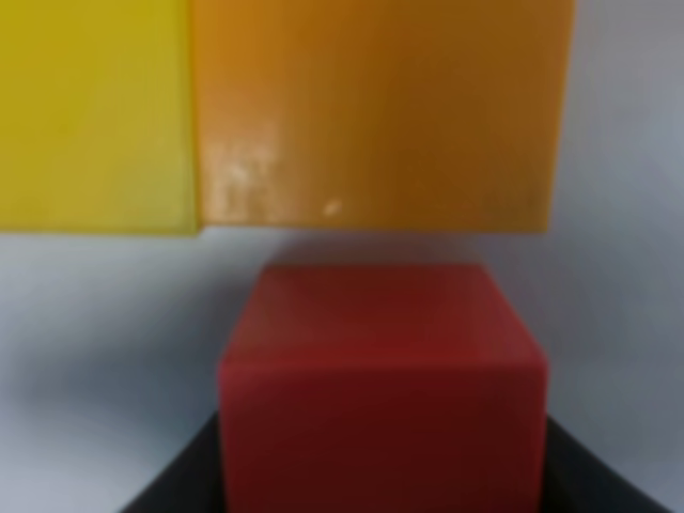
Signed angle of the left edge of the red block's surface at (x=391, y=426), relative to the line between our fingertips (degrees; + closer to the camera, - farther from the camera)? -1
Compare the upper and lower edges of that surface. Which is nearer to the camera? The upper edge.
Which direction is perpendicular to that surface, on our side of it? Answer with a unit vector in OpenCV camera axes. x=0.01, y=0.28, z=-0.96
